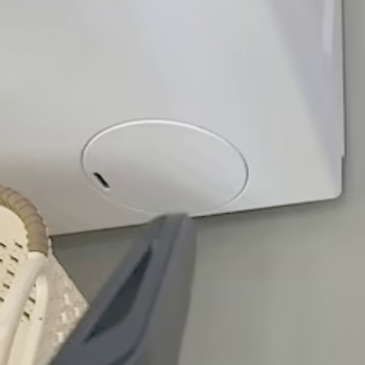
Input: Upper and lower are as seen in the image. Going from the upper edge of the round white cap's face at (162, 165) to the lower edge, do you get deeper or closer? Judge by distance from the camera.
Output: deeper
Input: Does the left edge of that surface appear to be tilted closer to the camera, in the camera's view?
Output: no
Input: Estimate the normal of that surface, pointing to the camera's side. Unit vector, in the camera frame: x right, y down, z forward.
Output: x=-0.10, y=0.81, z=-0.57
